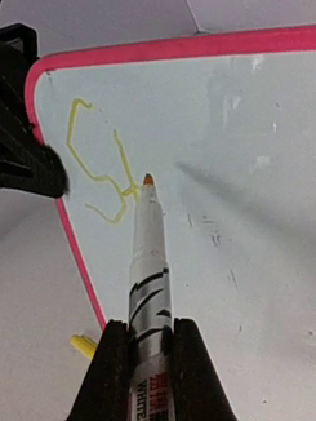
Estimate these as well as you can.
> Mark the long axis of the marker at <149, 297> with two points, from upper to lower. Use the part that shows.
<148, 174> and <150, 420>
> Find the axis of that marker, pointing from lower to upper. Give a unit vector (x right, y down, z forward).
x=-0.02, y=-0.61, z=0.79
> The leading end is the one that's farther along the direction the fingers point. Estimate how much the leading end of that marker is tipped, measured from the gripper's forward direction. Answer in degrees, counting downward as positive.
1
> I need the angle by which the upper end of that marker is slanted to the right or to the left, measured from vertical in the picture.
left by 1 degree
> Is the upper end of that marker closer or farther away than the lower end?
farther away
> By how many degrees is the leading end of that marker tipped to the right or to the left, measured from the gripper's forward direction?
left by 1 degree
